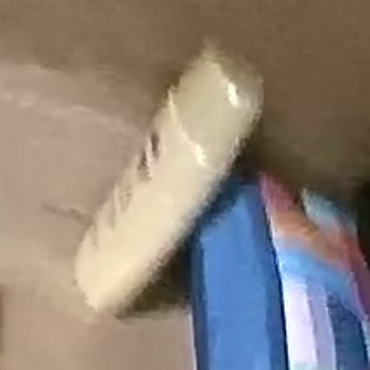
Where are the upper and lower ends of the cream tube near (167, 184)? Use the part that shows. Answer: (243, 63) and (85, 302)
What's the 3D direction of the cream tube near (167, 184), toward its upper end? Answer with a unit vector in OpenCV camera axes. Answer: (0.52, -0.70, -0.49)
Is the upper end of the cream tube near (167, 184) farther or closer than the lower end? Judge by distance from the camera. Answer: Closer.
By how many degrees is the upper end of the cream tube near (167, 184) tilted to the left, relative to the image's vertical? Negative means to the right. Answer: -33
